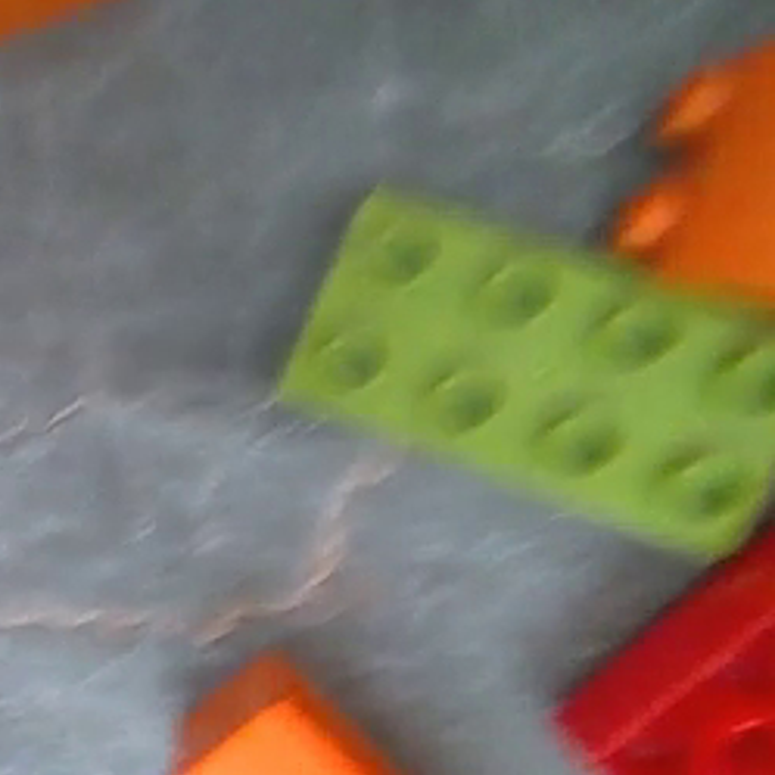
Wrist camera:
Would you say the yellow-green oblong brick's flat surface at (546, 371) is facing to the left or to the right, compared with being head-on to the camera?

Right

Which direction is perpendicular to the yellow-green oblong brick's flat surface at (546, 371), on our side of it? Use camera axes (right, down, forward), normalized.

x=0.12, y=0.02, z=-0.99

